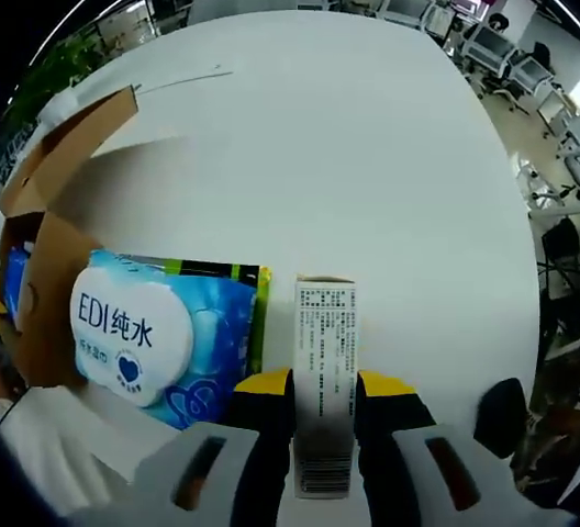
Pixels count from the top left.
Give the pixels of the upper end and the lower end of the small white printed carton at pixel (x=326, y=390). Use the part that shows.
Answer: (x=324, y=277) and (x=325, y=499)
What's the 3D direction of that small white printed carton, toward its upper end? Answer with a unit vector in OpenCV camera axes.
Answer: (0.00, -0.99, 0.15)
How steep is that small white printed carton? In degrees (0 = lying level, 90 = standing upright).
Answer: 6°
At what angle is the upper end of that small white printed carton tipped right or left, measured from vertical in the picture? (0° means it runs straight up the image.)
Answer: 0°
